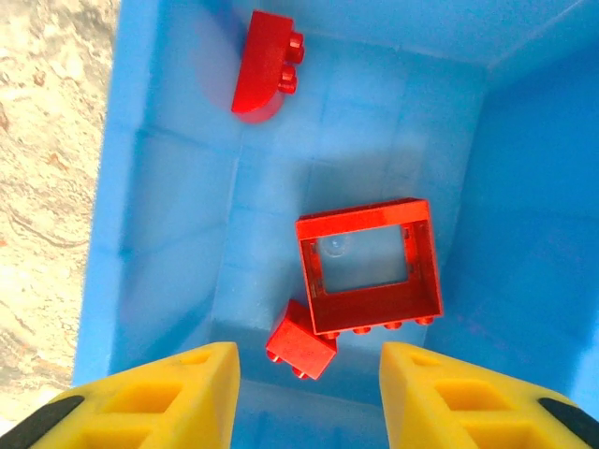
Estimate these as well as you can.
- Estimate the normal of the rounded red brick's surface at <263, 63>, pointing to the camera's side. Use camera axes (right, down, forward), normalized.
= (-0.04, 0.13, -0.99)
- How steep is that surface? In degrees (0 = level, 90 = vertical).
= 2 deg
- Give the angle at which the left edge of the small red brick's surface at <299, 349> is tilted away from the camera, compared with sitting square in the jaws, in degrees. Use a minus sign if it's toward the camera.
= 3
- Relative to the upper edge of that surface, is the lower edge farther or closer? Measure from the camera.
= farther
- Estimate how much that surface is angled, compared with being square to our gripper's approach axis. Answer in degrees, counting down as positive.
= -19
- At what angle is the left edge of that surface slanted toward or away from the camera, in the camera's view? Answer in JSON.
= {"direction": "away", "degrees": 4}
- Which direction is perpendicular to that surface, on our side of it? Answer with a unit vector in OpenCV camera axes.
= (-0.07, 0.10, -0.99)
